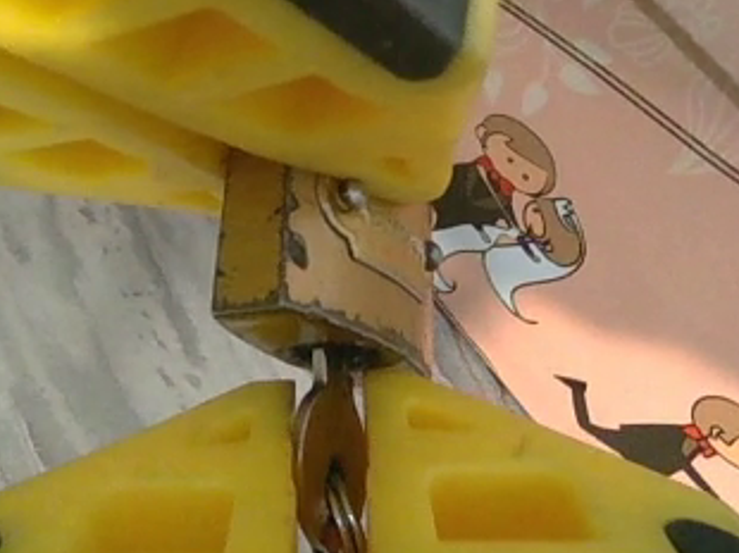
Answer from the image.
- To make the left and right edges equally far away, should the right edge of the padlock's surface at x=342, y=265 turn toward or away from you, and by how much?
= turn it 48° toward me
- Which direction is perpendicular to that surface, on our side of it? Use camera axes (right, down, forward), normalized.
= [0.76, -0.05, -0.65]
